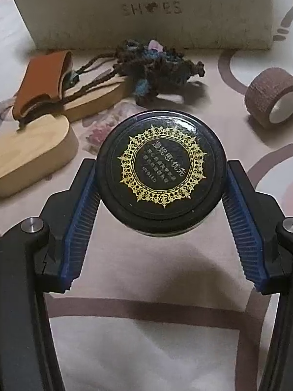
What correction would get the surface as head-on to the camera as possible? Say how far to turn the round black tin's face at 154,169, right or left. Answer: turn it right by 4°
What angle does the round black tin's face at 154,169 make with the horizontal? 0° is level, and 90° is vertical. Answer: 15°
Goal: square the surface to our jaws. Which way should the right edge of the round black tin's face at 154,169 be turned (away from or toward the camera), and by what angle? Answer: turn it away from the camera by 3°
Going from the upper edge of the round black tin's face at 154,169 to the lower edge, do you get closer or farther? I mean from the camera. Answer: closer
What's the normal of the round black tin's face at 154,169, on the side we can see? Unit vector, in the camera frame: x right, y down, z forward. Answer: x=-0.10, y=-0.23, z=-0.97
